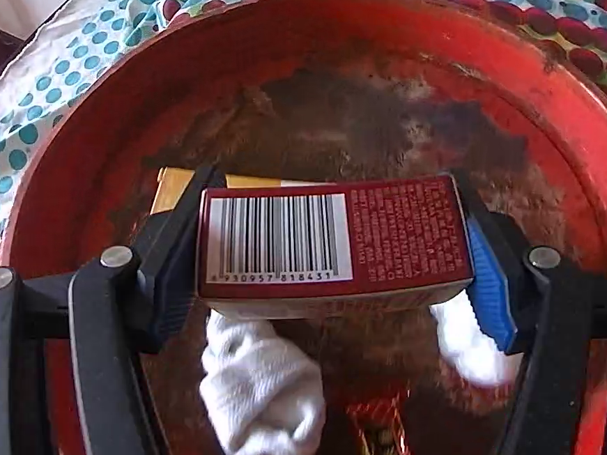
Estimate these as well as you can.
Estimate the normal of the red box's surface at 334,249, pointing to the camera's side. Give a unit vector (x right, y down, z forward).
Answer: (-0.05, -0.33, -0.94)
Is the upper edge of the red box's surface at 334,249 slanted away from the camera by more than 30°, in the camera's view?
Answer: no
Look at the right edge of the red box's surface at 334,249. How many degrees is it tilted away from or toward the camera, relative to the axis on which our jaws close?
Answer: 1° toward
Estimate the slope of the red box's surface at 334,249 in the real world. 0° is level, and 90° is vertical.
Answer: 3°
